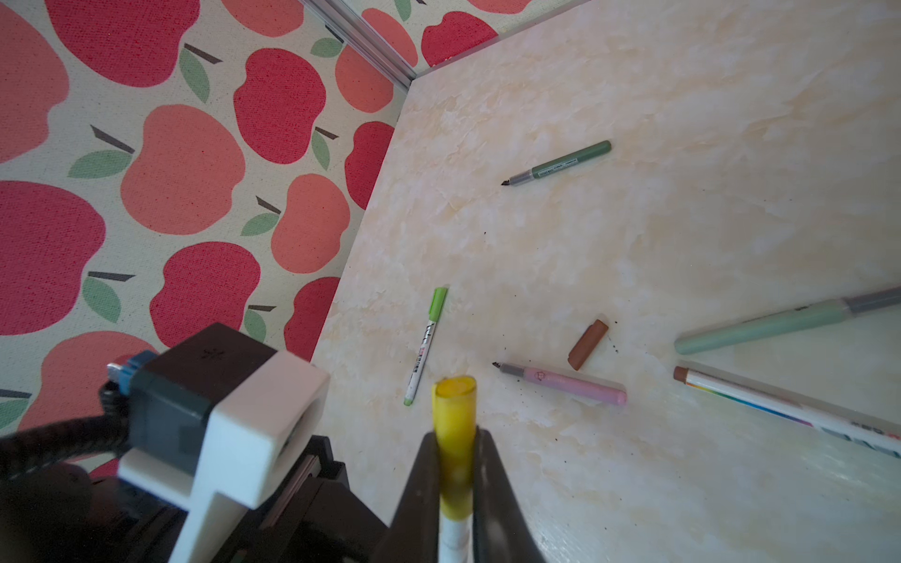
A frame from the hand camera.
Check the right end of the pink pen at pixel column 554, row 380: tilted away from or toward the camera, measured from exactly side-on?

toward

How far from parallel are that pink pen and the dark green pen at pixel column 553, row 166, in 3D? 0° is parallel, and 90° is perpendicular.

8°

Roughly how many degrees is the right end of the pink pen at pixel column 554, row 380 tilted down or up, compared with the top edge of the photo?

15° down

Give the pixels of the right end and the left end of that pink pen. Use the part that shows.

column 626, row 400 and column 492, row 363

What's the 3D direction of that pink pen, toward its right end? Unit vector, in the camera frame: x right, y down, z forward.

x=0.71, y=0.04, z=-0.70

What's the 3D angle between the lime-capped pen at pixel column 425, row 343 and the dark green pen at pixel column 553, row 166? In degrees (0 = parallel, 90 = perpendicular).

75°

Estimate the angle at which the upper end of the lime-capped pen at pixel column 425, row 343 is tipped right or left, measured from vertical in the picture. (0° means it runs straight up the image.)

17° right

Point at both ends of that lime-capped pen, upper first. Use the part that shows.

column 443, row 286 and column 407, row 405

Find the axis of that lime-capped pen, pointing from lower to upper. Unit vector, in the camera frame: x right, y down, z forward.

x=0.30, y=-0.95, z=0.07

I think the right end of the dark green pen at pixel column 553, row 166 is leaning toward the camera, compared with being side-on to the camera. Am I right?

yes

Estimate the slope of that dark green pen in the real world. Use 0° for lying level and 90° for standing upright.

0°

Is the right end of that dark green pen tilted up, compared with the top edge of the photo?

yes

